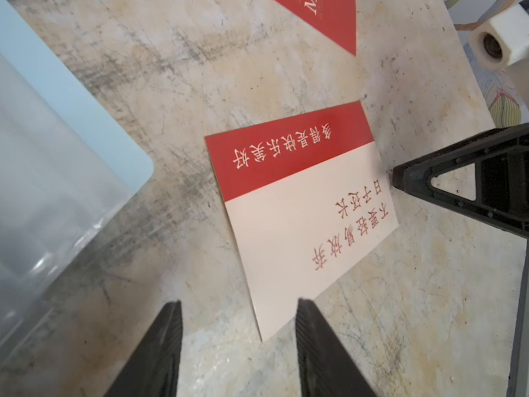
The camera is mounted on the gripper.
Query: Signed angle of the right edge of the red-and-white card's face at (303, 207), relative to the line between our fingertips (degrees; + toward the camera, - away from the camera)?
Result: -36
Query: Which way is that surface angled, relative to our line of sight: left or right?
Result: Right
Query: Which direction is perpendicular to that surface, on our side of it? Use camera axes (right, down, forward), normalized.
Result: [0.64, -0.10, -0.76]
